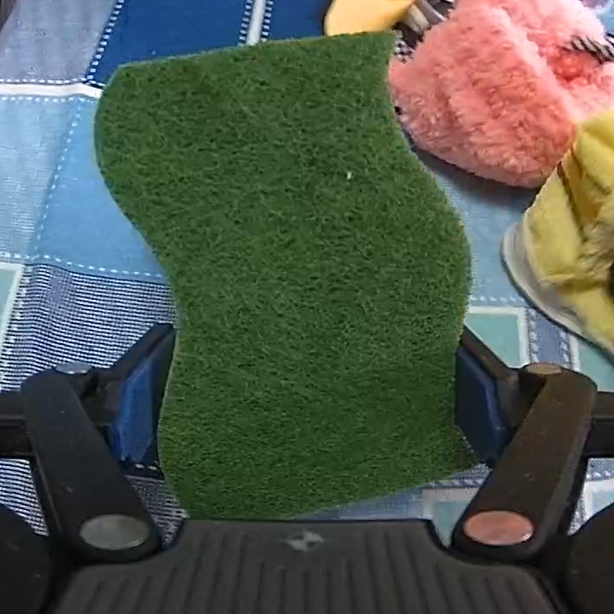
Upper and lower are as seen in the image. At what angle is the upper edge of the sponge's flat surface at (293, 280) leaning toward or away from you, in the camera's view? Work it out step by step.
Normal (right, down, forward): [0.15, 0.06, -0.99]
Result: toward me by 1 deg
